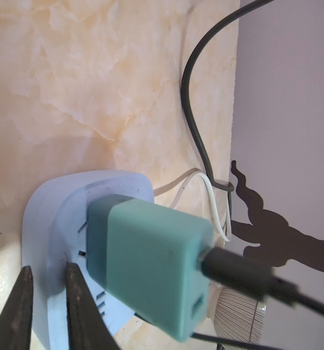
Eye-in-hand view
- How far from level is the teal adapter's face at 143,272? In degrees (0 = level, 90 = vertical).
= 86°
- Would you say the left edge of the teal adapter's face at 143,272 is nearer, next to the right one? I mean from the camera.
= no
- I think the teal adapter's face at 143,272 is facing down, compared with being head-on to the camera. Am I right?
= yes
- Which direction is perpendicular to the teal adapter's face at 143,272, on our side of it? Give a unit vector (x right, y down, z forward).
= (-0.36, 0.10, -0.93)
